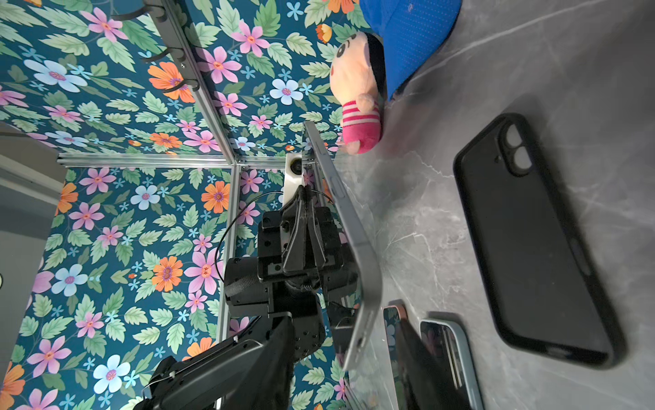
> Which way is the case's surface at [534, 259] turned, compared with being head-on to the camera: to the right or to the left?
Left
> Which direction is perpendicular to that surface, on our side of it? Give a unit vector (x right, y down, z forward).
(-0.99, 0.02, -0.14)
